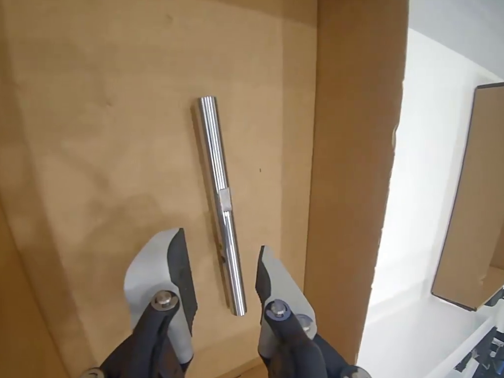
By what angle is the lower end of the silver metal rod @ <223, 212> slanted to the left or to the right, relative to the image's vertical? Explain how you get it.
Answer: Ends: lower <238, 316>; upper <206, 96>
Result: 8° to the right
